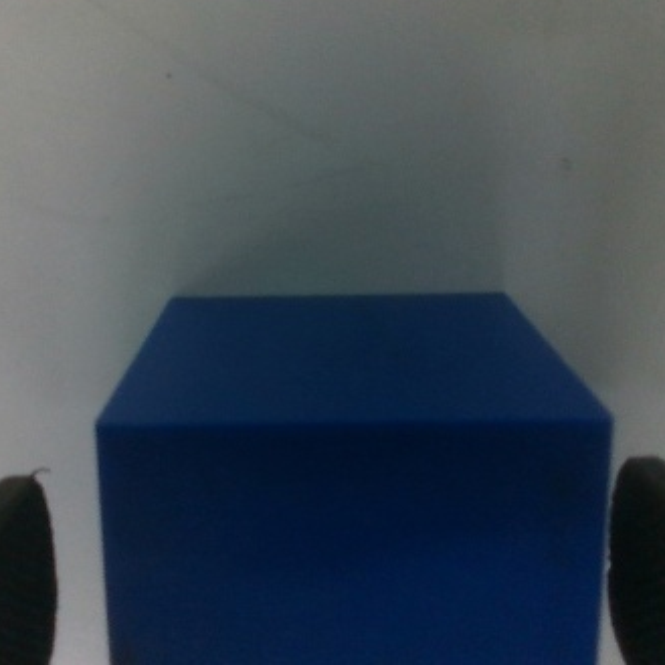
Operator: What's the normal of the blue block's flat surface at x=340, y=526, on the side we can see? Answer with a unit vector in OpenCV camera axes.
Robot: (0.06, 0.26, -0.96)
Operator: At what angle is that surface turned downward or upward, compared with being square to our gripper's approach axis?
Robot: 8 degrees up
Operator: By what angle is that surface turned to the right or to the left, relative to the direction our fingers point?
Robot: 2 degrees right
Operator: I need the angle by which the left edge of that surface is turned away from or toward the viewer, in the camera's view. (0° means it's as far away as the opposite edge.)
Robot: 4 degrees toward
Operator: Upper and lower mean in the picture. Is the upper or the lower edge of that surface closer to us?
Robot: upper
